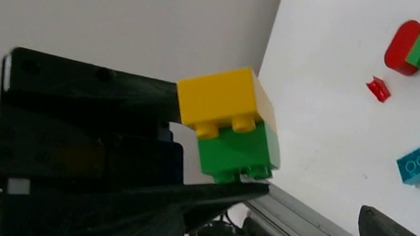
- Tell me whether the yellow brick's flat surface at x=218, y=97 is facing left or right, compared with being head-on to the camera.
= Left
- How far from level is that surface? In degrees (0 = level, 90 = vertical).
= 47°
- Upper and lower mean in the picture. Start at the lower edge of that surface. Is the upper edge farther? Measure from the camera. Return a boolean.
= True
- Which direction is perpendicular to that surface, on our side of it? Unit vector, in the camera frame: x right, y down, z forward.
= [-0.32, -0.22, -0.92]
